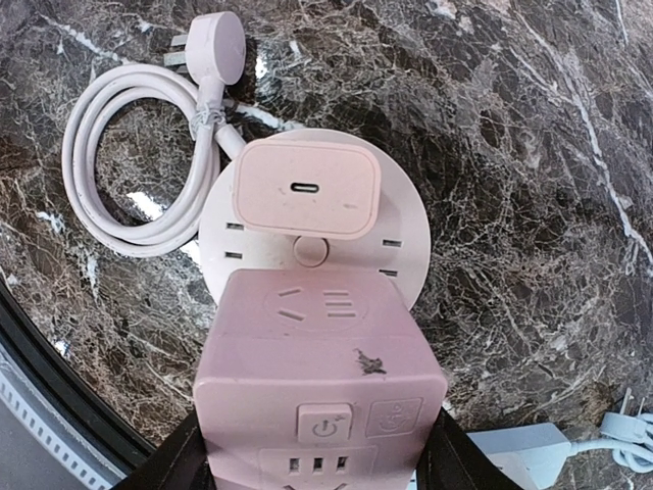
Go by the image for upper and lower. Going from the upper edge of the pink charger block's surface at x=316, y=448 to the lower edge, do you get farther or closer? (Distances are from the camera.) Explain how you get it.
Normal (right, down, forward): x=0.10, y=0.29, z=-0.95
Result: farther

